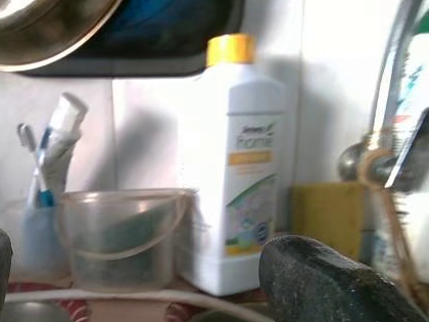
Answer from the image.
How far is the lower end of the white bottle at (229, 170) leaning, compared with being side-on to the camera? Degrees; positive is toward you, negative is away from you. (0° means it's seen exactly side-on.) -4
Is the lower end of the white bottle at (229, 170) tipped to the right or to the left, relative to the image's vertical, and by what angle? 3 degrees left
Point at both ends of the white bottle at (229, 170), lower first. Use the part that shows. (222, 295) and (236, 34)
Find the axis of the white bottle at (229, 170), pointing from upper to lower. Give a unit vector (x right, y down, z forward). x=-0.03, y=1.00, z=0.04
